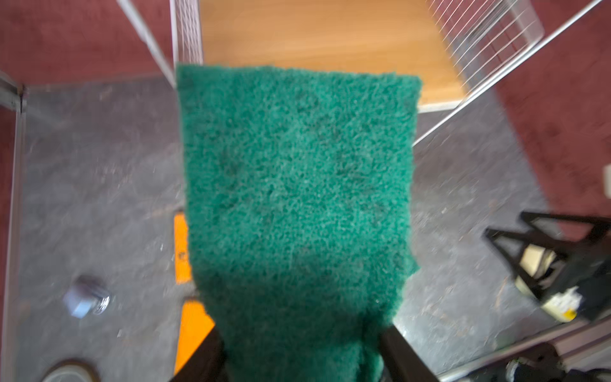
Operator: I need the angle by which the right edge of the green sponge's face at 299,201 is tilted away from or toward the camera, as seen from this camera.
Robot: Away by 5°
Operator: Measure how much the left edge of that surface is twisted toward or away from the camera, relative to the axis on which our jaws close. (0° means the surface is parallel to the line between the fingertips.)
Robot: Toward by 5°
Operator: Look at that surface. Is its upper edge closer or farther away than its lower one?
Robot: Closer
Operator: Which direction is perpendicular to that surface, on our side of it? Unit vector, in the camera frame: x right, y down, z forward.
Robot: (0.11, 0.18, -0.98)
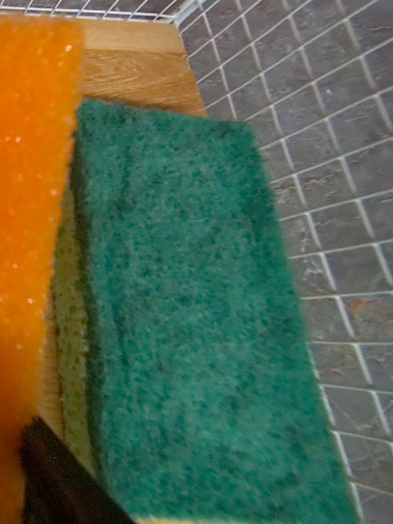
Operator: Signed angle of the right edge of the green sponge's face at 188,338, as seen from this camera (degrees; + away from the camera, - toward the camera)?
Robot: 43
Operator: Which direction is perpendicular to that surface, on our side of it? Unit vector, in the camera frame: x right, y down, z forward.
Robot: (0.69, -0.21, -0.69)
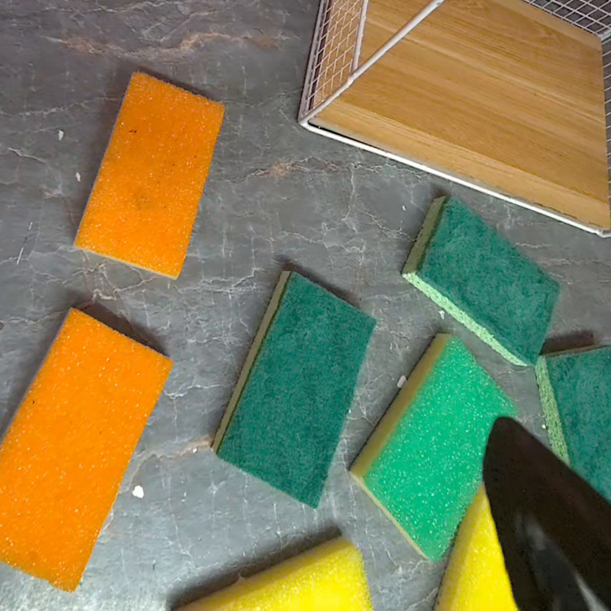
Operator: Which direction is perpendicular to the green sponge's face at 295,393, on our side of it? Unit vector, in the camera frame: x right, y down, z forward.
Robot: (0.40, -0.03, -0.92)
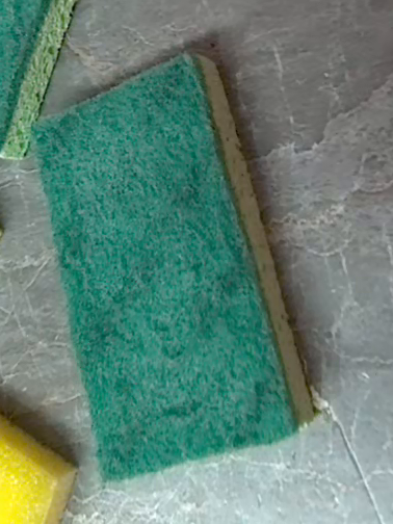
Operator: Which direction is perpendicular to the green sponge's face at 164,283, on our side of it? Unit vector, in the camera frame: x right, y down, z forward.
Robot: (-0.44, 0.03, -0.90)
